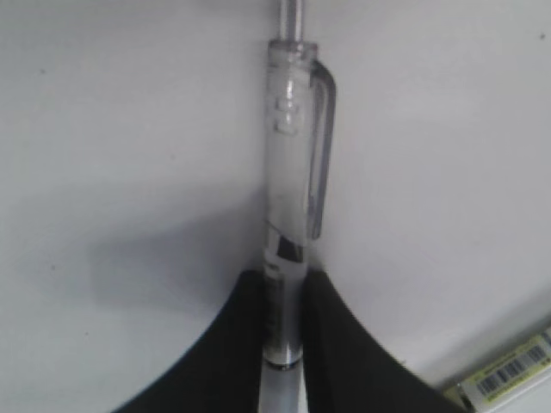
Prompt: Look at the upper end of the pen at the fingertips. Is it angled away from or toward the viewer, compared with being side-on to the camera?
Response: Toward.

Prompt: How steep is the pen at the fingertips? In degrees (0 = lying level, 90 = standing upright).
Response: 4°.

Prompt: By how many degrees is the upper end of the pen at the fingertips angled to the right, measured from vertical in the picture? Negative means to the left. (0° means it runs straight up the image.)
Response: 4

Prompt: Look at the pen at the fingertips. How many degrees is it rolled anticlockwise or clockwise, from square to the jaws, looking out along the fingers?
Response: Clockwise by 3°.

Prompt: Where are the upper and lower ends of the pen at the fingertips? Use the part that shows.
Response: [306, 0] and [278, 368]

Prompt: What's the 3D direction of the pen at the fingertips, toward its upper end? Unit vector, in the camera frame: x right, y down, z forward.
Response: x=0.06, y=-0.94, z=-0.34

